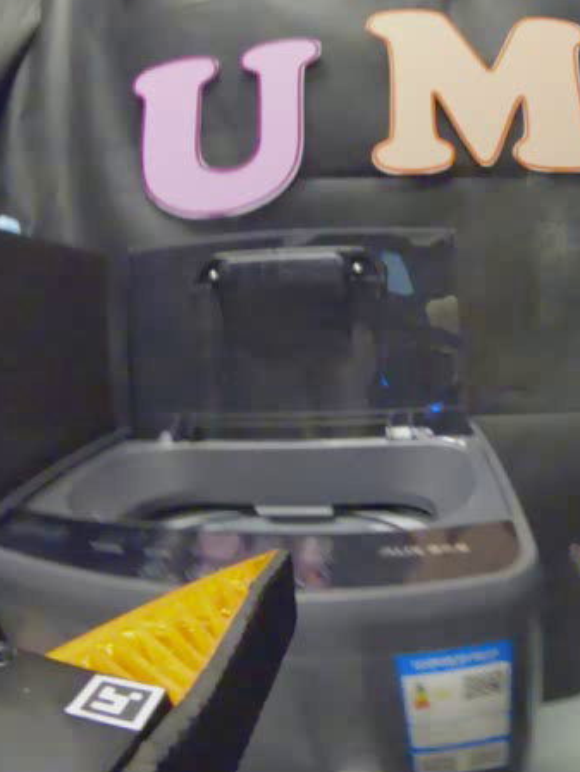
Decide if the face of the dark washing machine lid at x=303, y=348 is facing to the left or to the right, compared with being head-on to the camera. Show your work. Normal (right, down, forward): x=-0.19, y=0.14, z=-0.97
Result: to the left
